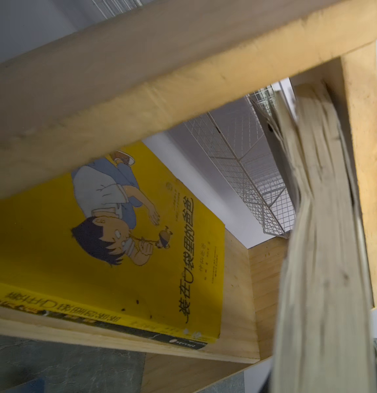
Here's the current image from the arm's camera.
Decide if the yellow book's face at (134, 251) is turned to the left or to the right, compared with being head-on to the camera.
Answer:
Right
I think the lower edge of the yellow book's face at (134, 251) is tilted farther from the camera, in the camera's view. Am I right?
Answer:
No
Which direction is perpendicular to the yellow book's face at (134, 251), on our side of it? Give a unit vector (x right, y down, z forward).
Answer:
[0.78, -0.33, -0.52]
